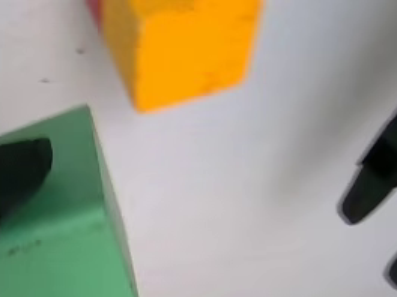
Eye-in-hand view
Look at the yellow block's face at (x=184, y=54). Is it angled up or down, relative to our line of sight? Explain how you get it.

Normal (right, down, forward): [0.34, 0.72, -0.60]
Result: Down

